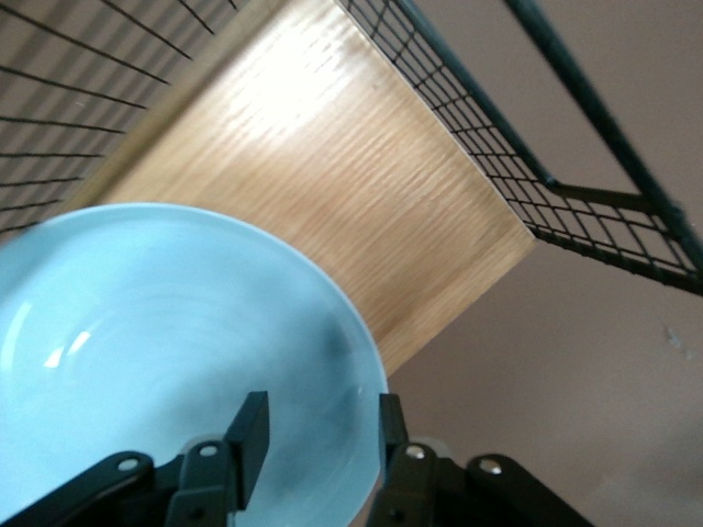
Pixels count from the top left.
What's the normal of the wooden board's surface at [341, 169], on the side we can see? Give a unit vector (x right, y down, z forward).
(0.06, 0.25, -0.97)

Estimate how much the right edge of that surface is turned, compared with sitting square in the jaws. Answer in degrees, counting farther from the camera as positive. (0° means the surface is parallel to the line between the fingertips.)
3

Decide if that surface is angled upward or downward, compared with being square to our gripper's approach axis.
Downward

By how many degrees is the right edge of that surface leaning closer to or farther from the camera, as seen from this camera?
Farther from the camera by 2°

